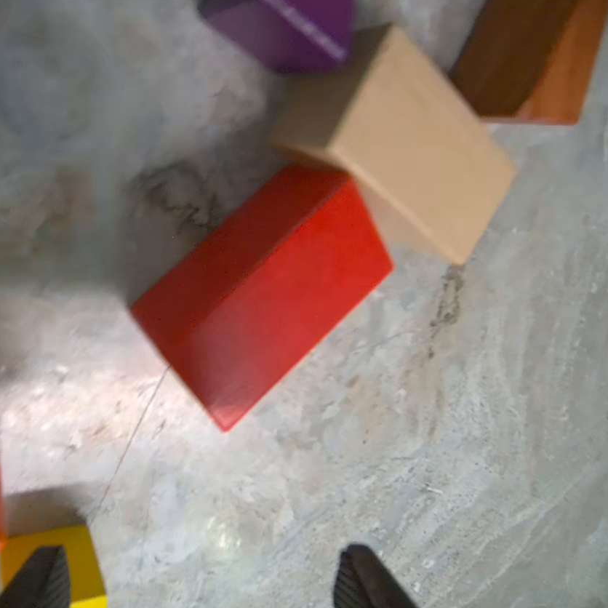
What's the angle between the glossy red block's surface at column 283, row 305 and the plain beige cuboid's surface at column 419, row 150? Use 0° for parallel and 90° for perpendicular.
5 degrees.
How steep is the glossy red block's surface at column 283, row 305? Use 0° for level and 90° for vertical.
6 degrees.
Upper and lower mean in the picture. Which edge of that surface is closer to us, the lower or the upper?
The upper edge.
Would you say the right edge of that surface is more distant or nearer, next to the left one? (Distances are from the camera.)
More distant.
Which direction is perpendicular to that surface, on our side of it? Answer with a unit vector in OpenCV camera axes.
x=0.53, y=0.25, z=-0.81
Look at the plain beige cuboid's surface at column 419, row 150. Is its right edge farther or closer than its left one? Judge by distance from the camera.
Farther.
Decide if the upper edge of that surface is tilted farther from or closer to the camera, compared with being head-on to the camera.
Closer to the camera.
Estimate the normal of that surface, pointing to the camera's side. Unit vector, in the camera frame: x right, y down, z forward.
x=0.56, y=0.32, z=-0.76
